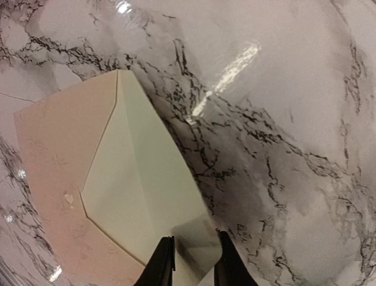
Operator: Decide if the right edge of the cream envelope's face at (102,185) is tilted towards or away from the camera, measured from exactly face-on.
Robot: Towards.
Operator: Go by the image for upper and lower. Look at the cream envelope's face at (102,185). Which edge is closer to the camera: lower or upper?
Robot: Upper.
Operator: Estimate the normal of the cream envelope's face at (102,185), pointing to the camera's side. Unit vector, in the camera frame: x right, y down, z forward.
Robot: (-0.20, 0.15, -0.97)
